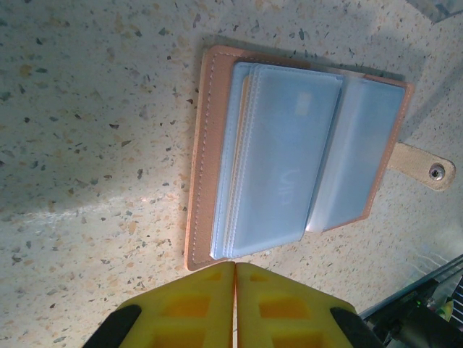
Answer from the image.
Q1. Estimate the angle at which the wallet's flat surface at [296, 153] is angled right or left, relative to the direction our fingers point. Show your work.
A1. Normal (right, down, forward): [0.56, 0.36, -0.75]
Fingers: [0.02, -0.46, 0.89]
Result: Right by 35°

